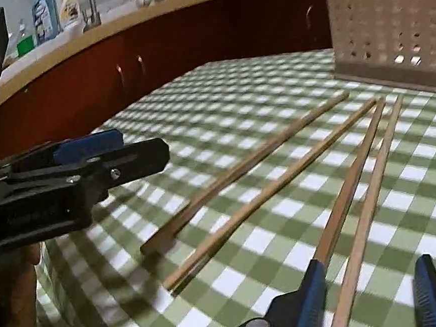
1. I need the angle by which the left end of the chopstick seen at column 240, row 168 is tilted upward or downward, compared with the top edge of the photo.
down by 38 degrees
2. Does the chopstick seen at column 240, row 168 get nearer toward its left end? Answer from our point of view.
yep
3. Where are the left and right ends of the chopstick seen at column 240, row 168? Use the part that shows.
column 142, row 254 and column 348, row 92
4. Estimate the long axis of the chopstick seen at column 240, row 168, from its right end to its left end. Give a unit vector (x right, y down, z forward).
x=-0.74, y=0.53, z=-0.42
